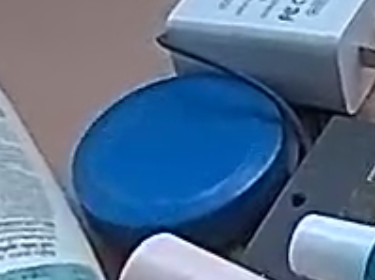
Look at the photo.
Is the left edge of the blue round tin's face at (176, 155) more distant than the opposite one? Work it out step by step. Normal (right, down, forward): (-0.26, -0.69, -0.68)
Result: yes
